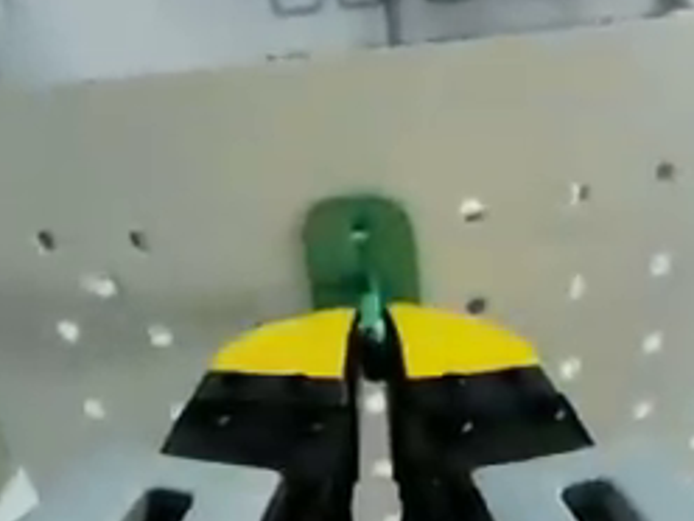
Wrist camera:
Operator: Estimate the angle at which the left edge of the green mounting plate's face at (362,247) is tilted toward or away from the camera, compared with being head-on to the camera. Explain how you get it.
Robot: Normal (right, down, forward): (-0.03, 0.34, -0.94)
Result: 0°
